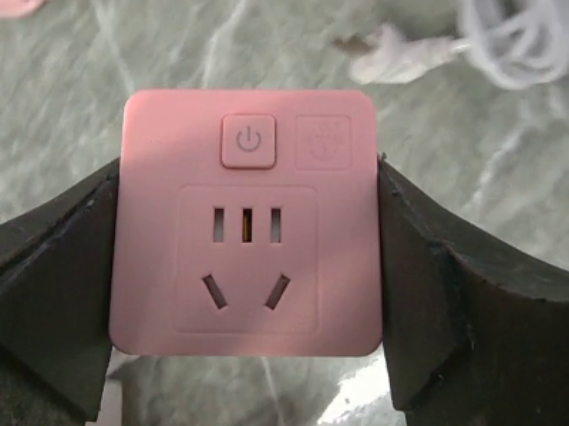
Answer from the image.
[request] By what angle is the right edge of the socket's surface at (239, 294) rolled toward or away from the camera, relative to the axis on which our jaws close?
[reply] 0 degrees
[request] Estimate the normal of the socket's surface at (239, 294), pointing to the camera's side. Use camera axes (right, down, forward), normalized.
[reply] (0.02, -0.05, -1.00)
